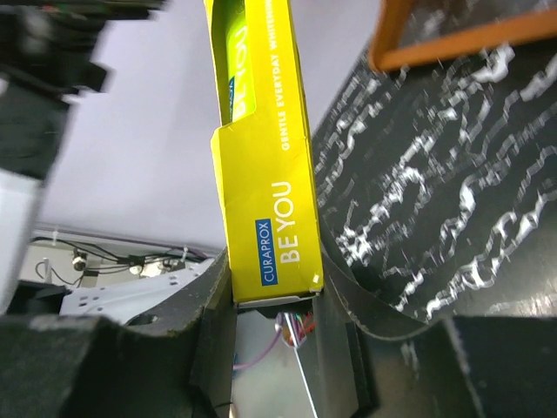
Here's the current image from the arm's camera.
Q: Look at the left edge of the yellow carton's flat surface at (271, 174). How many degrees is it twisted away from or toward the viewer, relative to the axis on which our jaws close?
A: 0°
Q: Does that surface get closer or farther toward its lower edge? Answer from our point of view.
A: Closer
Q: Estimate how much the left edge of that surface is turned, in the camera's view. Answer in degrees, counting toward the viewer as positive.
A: -2
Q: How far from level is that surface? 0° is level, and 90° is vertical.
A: 59°
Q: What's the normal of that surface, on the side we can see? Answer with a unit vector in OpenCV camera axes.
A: [-0.02, -0.13, -0.99]
